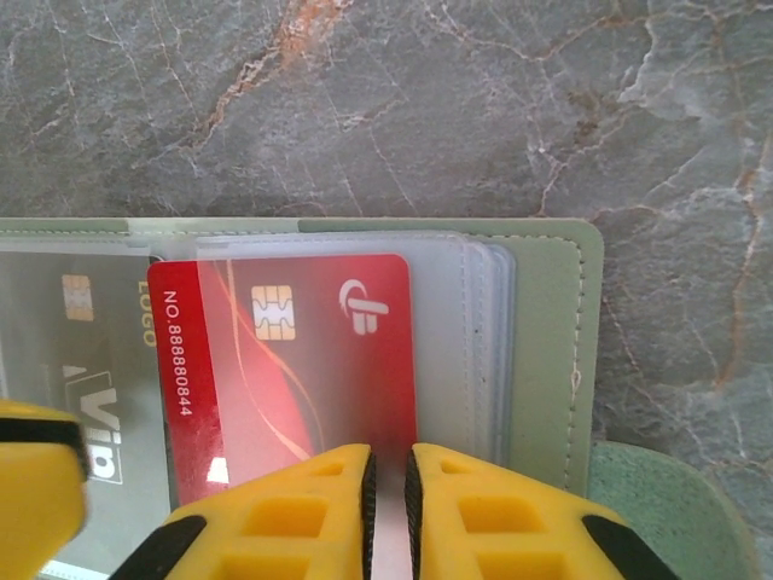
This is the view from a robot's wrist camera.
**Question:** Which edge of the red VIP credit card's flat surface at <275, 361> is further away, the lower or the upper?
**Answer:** Lower.

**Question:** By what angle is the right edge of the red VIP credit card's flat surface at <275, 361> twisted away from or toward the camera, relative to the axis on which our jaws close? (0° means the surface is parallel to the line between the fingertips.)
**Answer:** 10 degrees toward.

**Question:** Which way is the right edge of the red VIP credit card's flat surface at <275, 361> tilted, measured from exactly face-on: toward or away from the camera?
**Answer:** Toward.

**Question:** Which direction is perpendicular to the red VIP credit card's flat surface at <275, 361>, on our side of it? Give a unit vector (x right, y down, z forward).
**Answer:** [-0.19, 0.19, -0.96]

